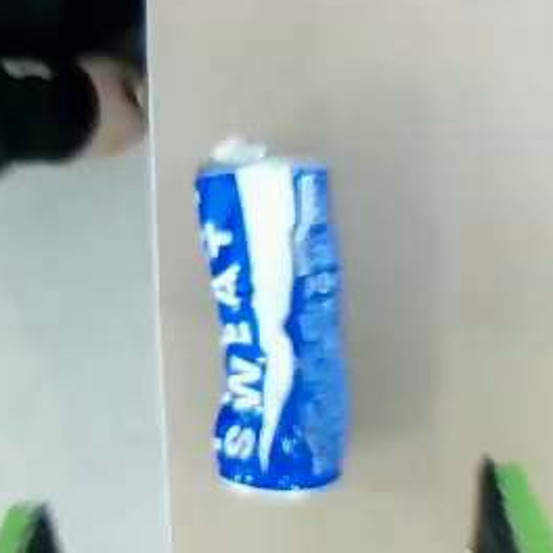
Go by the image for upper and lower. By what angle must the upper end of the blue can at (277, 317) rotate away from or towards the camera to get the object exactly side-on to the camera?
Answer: turn it 13 degrees away from the camera
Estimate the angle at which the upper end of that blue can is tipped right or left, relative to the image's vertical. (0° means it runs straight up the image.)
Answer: 5 degrees left
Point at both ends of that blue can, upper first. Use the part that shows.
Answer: (260, 142) and (293, 491)
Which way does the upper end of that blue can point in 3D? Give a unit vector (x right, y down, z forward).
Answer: [-0.09, -0.98, -0.16]
